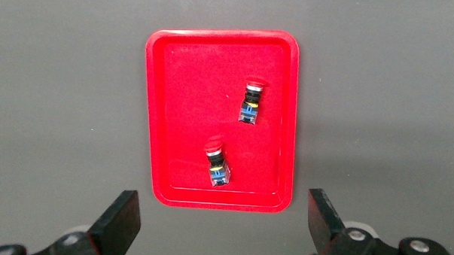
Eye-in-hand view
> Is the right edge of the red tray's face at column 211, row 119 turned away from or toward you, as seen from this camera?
toward
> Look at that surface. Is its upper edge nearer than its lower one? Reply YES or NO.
YES
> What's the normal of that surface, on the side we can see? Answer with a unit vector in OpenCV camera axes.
x=-0.15, y=0.28, z=-0.95
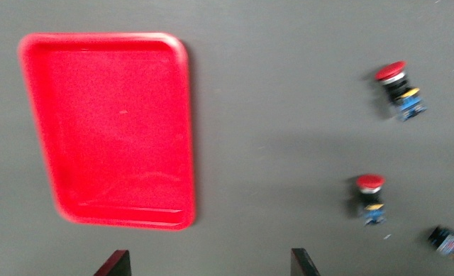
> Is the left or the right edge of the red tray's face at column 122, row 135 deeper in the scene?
left
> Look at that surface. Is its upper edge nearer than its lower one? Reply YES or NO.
YES
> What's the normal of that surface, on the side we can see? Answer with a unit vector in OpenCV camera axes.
x=-0.13, y=0.25, z=-0.96
